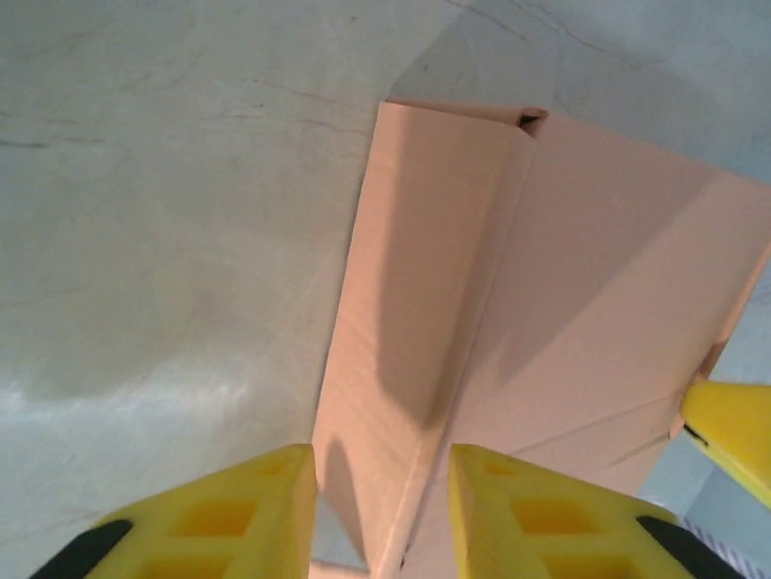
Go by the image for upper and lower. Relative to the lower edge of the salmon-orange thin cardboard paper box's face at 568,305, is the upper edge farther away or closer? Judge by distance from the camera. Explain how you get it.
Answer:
Normal (right, down, forward): x=0.57, y=0.39, z=-0.72
Result: closer
